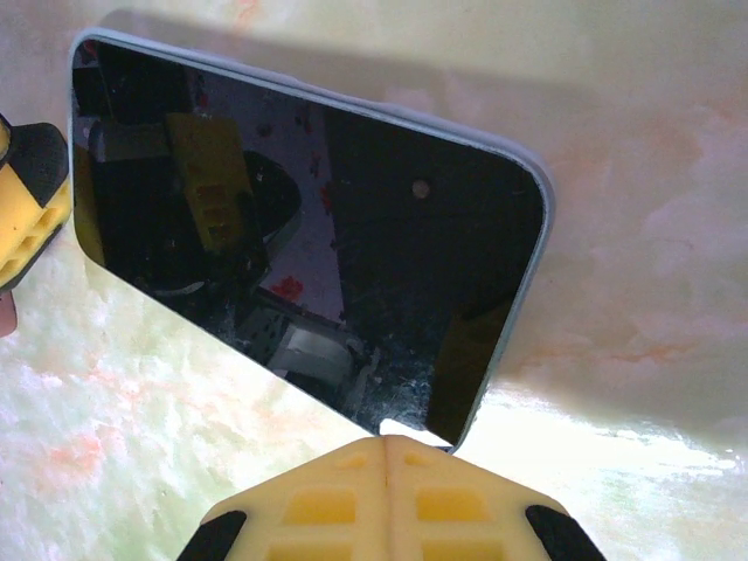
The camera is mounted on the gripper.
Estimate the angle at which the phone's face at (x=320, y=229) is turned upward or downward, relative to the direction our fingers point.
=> 10 deg upward
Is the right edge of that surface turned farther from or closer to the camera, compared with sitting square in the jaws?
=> closer to the camera
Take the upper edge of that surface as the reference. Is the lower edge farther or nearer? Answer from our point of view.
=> farther
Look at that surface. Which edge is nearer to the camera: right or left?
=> the right edge
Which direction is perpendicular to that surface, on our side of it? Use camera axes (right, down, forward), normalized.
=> (-0.45, 0.24, -0.86)
